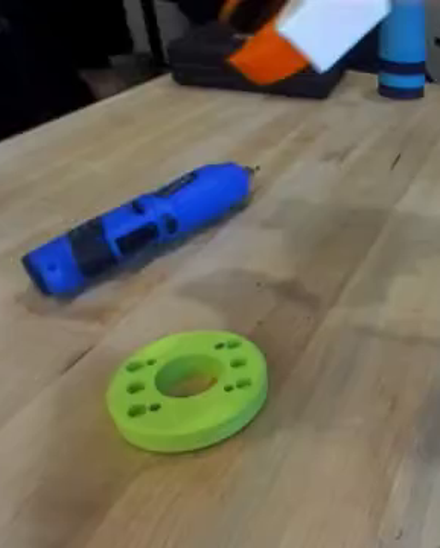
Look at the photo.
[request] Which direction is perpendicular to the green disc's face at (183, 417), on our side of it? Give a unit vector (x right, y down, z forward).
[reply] (-0.14, -0.81, -0.56)
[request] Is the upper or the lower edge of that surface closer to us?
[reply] lower
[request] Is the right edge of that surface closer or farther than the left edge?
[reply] closer
